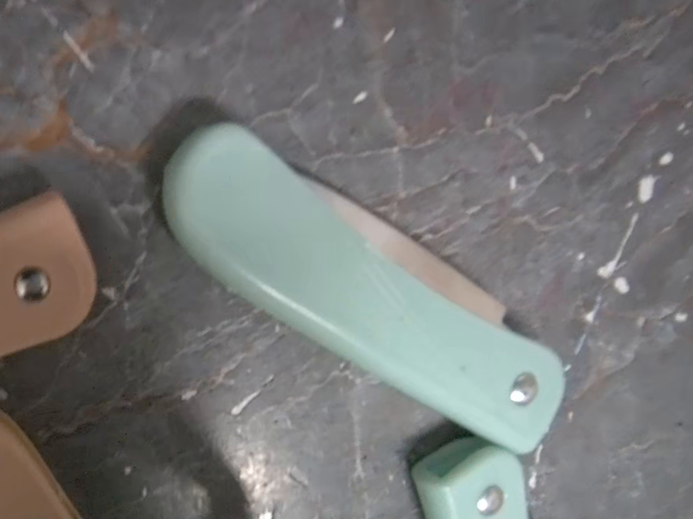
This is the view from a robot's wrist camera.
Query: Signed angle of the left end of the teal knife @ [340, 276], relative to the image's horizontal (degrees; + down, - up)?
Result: -34
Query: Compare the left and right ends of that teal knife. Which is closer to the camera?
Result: the left end
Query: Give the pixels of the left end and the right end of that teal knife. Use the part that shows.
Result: [169, 161] and [557, 424]
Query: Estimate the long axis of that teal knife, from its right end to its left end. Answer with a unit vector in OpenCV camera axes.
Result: [-0.69, -0.50, -0.52]
